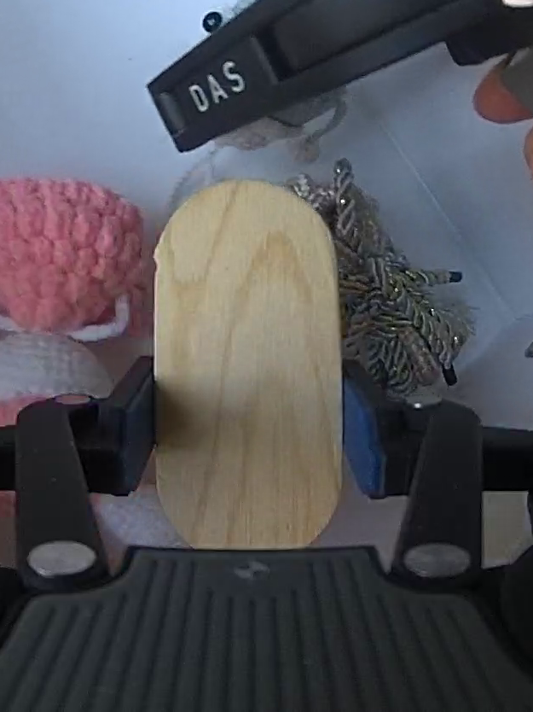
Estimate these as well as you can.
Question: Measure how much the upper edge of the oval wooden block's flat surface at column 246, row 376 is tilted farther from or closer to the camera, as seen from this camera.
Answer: 3° closer

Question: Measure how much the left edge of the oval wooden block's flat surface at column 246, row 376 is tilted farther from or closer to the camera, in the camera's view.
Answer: 2° farther

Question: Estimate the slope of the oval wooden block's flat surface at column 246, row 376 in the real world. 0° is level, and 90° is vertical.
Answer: 22°

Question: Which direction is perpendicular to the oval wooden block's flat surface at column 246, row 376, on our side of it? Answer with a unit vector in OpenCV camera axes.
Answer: (-0.01, 0.02, -1.00)

